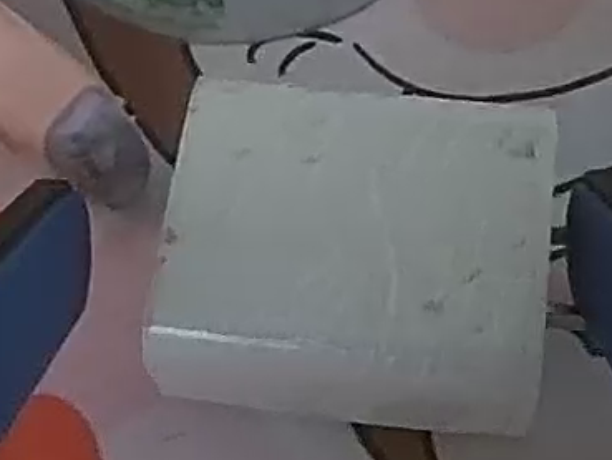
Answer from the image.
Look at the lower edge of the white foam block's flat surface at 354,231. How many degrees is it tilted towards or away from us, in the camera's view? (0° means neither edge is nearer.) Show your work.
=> Normal (right, down, forward): [-0.02, -0.36, -0.93]
Result: Towards us by 21°
